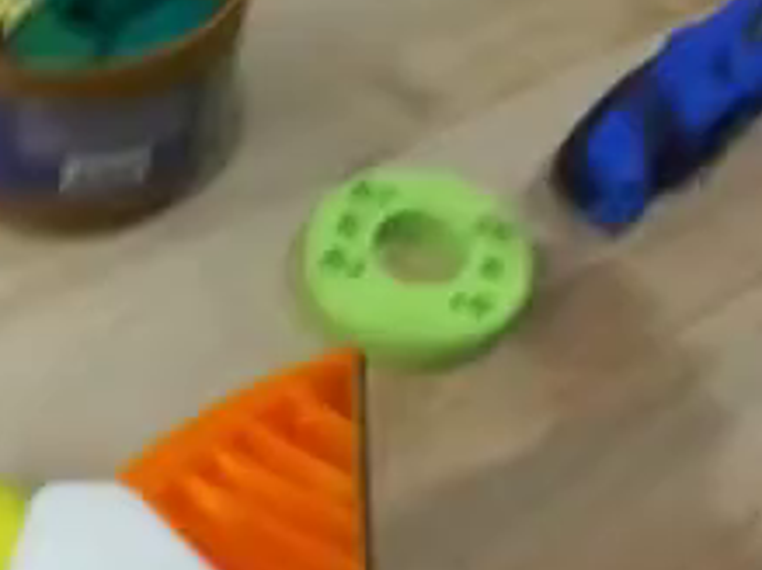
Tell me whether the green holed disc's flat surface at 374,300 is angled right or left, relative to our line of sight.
Right
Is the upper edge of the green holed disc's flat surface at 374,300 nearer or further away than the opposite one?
Further away
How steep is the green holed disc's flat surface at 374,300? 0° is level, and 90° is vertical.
0°
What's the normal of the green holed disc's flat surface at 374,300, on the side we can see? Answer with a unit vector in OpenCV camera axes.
[0.14, -0.60, -0.79]
